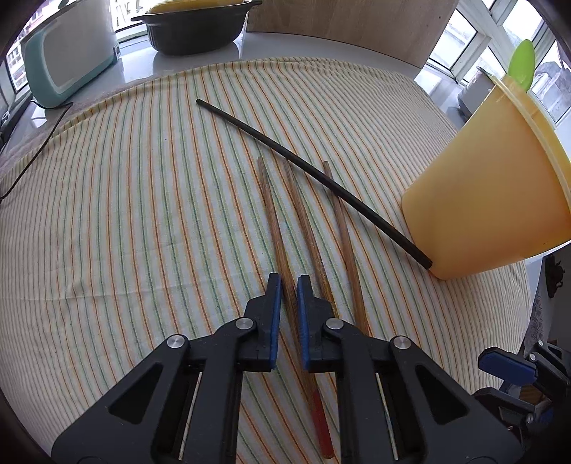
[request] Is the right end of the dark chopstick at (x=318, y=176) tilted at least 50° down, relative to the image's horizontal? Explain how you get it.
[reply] Ends: right (x=430, y=267); left (x=196, y=99)
Result: no
